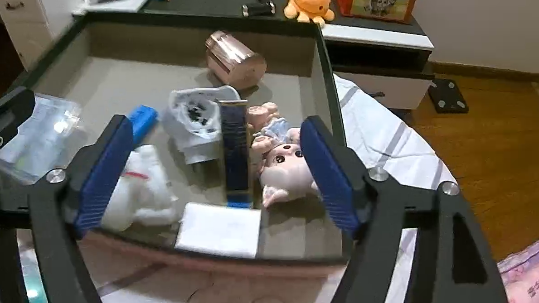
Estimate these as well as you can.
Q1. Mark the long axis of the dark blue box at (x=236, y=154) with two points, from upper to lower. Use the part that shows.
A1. (x=232, y=99) and (x=239, y=209)

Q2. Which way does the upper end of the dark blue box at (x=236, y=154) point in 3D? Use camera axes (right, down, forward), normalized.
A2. (-0.08, -1.00, -0.04)

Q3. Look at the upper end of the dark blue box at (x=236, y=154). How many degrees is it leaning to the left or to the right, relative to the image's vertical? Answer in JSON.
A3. {"direction": "left", "degrees": 3}

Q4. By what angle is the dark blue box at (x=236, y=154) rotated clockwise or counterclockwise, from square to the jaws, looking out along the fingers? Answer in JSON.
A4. {"direction": "CCW", "degrees": 4}

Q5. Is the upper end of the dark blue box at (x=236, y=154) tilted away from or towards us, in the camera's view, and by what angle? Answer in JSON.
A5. {"direction": "towards", "degrees": 2}

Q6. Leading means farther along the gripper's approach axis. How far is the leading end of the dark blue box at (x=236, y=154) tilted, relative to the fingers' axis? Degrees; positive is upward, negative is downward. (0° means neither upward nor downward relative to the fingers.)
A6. 55

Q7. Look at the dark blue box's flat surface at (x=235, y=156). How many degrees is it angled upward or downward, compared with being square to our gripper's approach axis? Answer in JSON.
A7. {"direction": "up", "degrees": 34}

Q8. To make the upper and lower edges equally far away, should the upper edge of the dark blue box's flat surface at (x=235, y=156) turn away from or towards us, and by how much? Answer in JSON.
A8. {"turn": "away", "degrees": 3}

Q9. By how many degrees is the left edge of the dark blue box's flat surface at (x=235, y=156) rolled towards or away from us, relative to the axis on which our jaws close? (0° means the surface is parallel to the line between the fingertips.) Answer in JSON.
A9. {"direction": "away", "degrees": 4}

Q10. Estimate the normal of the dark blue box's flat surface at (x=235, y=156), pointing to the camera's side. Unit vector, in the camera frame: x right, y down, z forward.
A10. (0.12, 0.03, -0.99)

